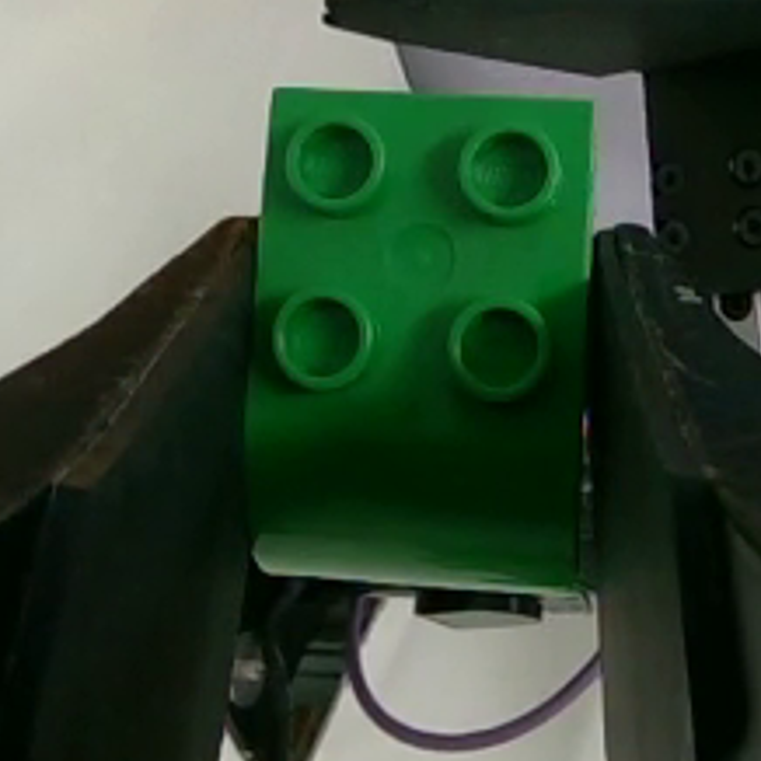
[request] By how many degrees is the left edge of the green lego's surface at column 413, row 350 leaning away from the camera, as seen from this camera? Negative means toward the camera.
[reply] 4
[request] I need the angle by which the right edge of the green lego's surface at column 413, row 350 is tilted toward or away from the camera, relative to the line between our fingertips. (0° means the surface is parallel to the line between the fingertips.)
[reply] Toward by 2 degrees.
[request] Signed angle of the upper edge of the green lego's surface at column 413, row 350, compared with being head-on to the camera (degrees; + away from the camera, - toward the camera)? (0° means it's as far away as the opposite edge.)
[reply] 4
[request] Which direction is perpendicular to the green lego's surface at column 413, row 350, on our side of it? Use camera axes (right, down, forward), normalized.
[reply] (-0.09, -0.06, -0.99)
